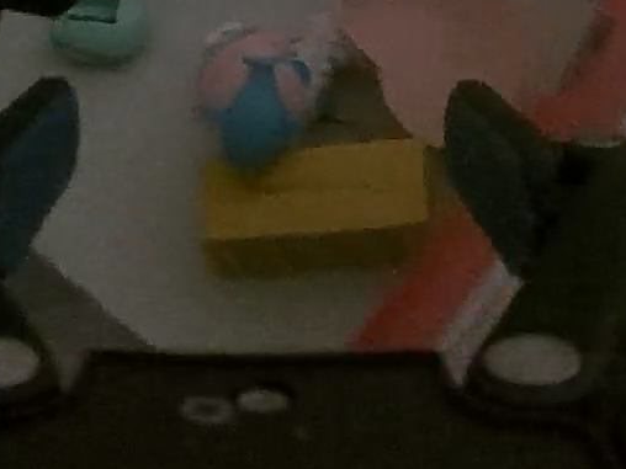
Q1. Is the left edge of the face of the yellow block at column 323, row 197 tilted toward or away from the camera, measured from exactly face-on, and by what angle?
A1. away by 4°

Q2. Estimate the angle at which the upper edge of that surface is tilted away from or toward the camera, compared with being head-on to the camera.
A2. away by 24°

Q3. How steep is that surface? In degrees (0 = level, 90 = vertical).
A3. 2°

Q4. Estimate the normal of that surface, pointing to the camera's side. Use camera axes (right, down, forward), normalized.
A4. [-0.07, -0.37, -0.93]

